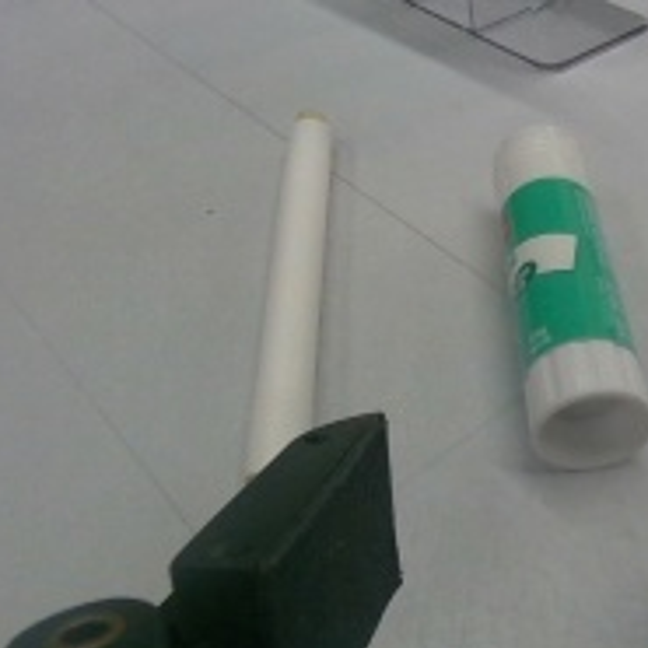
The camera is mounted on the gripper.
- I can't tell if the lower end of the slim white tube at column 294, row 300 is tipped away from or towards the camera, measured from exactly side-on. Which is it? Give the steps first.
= Ends: lower column 274, row 480; upper column 316, row 113
Axis, upper to lower (right, down, forward): [-0.06, 0.70, -0.72]
Result: Towards the camera
